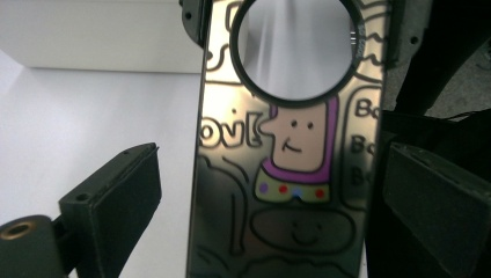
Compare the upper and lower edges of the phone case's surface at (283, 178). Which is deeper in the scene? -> lower
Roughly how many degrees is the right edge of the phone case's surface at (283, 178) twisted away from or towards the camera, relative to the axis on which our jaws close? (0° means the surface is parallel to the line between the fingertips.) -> 5 deg towards
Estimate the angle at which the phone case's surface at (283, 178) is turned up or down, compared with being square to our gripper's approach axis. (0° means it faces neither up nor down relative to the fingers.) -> 13 deg up
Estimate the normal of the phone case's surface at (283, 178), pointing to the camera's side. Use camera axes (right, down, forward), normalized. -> x=-0.08, y=0.08, z=-0.99
